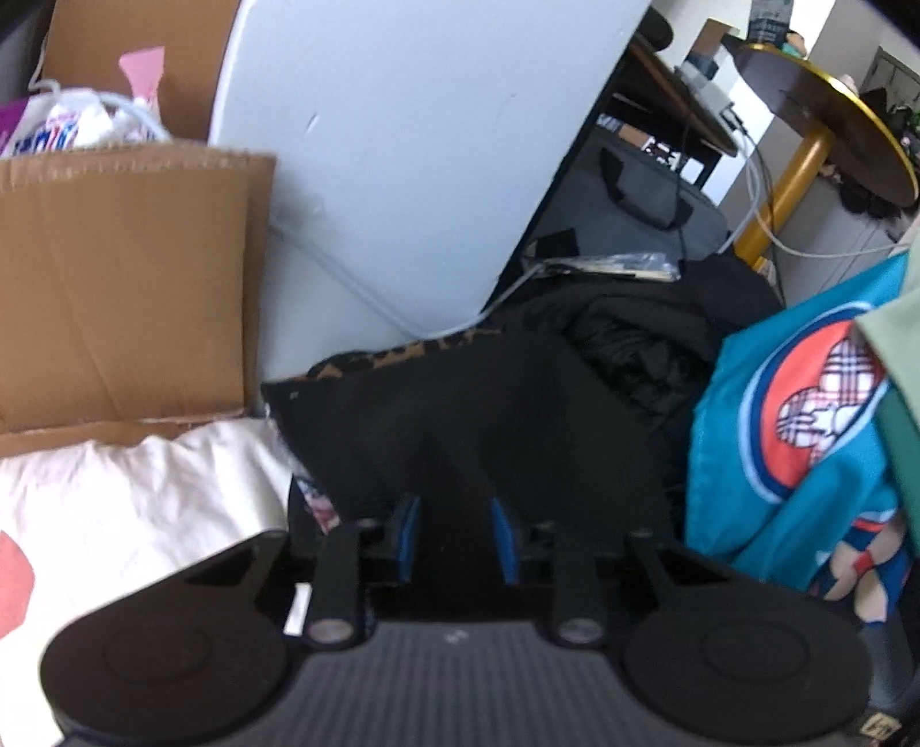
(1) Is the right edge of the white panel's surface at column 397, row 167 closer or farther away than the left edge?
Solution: farther away
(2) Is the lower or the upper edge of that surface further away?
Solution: the lower edge
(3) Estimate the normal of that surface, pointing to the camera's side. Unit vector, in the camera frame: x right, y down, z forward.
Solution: [0.35, 0.73, -0.59]
